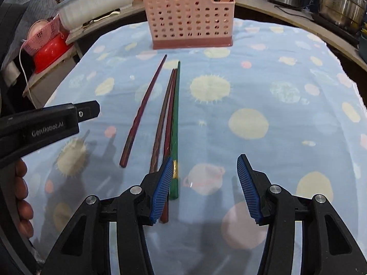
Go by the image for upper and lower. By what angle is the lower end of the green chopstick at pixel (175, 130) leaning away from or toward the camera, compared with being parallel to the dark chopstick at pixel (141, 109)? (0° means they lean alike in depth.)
Toward by 2°.
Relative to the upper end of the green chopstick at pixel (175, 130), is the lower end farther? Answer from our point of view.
No.
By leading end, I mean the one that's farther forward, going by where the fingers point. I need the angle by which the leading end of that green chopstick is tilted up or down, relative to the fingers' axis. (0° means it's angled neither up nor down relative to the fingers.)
Up by 36°.
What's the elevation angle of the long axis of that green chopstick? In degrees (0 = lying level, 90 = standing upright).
2°.
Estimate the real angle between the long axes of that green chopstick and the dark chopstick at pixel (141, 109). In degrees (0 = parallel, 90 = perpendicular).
8°.
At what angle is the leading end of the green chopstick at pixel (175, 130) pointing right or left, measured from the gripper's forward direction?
Left by 7°.
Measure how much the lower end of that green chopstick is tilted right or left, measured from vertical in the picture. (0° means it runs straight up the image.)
Left by 1°.
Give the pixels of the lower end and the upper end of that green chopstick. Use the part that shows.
(175, 199) and (178, 61)
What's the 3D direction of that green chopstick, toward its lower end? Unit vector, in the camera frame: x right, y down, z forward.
[0.01, 0.84, -0.54]
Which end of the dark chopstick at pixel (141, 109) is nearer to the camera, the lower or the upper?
Lower.
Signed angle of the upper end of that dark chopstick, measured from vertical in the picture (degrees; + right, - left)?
22
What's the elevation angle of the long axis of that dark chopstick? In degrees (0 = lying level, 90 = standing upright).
1°.
